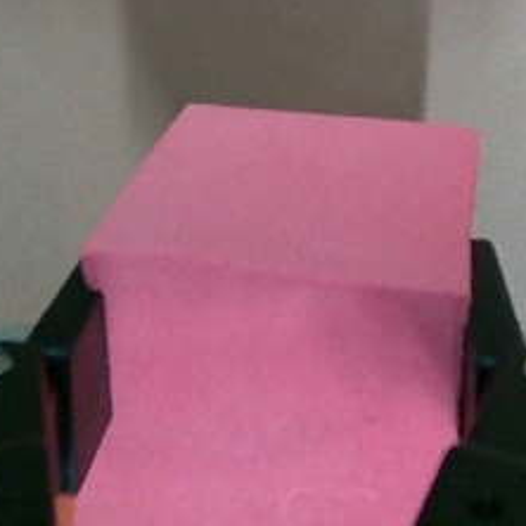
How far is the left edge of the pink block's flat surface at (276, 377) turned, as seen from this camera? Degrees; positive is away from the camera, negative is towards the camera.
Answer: 13
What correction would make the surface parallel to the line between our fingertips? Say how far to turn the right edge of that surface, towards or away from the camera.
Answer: turn it away from the camera by 7°
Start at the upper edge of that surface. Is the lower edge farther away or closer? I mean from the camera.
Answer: farther away
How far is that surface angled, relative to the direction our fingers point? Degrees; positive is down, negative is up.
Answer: 5
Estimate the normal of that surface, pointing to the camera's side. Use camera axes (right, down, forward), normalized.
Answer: x=-0.21, y=0.46, z=-0.86
